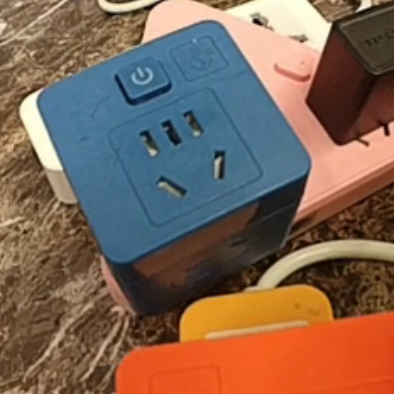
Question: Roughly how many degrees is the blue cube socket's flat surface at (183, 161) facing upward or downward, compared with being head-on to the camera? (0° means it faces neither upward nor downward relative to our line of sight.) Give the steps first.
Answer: Normal (right, down, forward): (-0.03, -0.41, -0.91)
Result: up by 28 degrees

